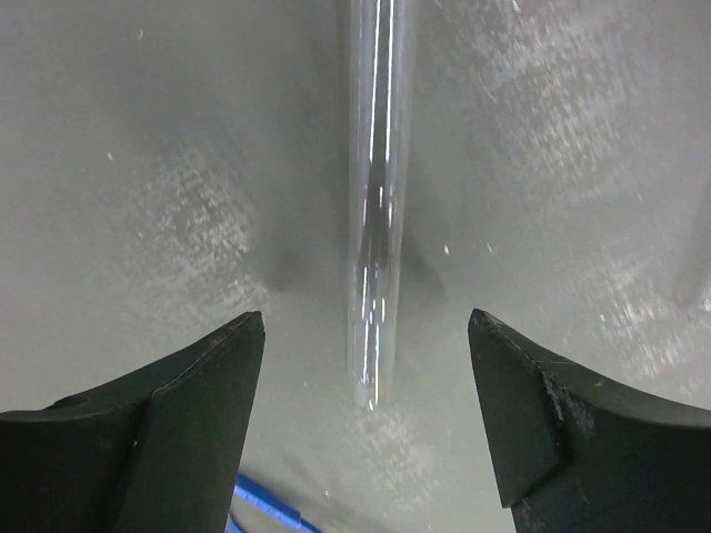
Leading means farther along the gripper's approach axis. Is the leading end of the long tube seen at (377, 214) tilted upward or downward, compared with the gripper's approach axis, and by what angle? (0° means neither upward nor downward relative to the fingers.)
67 deg up
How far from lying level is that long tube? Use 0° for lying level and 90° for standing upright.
0 deg
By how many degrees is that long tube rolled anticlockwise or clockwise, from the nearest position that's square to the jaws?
3 deg clockwise
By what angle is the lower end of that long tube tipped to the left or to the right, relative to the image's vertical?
3 deg left
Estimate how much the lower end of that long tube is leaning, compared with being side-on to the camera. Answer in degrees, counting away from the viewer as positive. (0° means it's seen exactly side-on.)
24
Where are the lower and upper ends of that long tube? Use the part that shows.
(368, 409) and (387, 0)
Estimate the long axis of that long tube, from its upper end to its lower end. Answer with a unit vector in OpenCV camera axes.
[-0.02, 0.89, 0.45]
